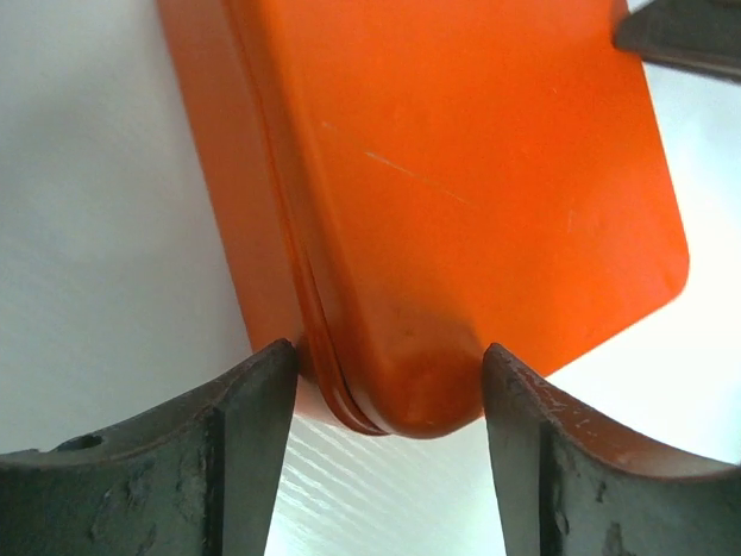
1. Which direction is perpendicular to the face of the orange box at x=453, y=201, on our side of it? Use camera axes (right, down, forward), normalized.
(0.50, -0.12, -0.86)
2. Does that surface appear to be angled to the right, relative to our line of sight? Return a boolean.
True
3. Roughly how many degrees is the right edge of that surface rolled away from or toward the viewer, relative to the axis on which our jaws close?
34 degrees away.
